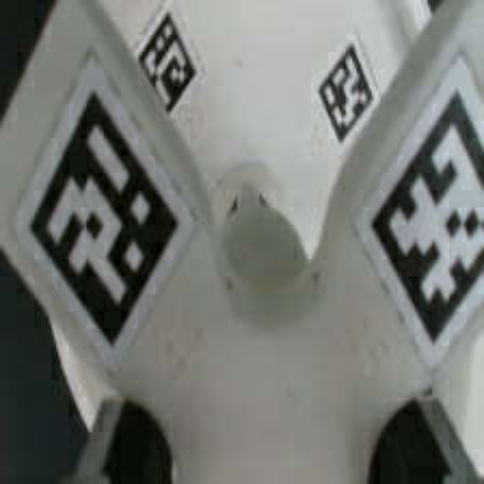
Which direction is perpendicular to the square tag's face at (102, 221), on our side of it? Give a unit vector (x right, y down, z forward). (0.04, 0.32, -0.95)
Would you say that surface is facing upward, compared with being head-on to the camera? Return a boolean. false
